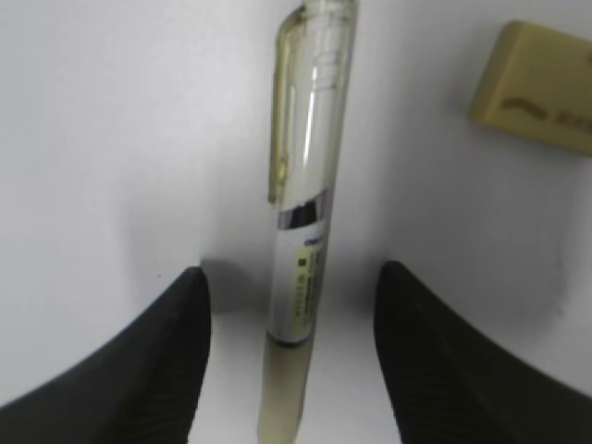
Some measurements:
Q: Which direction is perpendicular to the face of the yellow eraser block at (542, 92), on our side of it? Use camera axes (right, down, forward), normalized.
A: x=-0.08, y=0.43, z=-0.90
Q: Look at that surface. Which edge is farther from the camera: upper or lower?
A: Lower
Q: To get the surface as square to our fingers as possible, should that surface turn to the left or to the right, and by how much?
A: Turn it 6 degrees right
